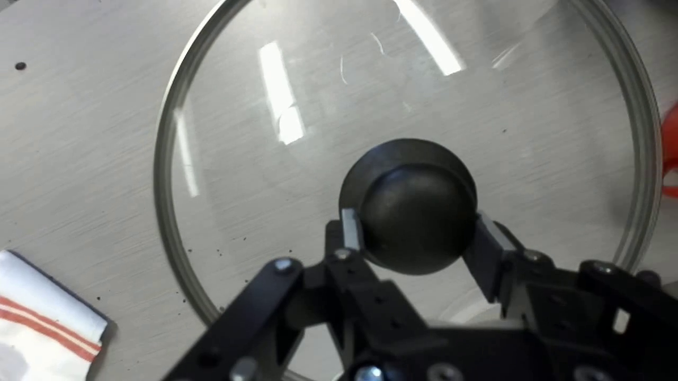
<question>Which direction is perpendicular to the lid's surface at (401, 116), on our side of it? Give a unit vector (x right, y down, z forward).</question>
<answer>(-0.12, 0.28, -0.95)</answer>
